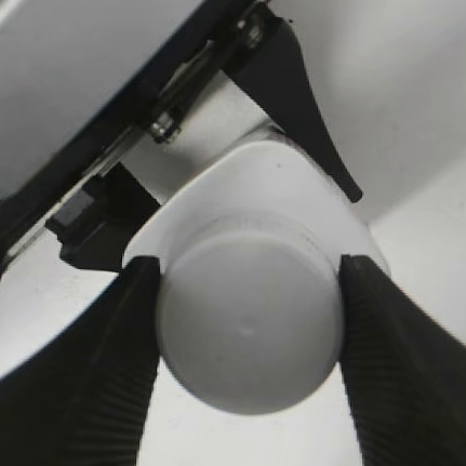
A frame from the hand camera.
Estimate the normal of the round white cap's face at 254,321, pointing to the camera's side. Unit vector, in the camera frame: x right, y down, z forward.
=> [-0.01, 0.19, -0.98]
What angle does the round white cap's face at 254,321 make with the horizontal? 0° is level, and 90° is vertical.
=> 11 deg
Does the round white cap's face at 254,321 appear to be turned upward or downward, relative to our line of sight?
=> down
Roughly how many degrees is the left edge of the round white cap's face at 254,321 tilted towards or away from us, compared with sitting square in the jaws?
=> 0 deg
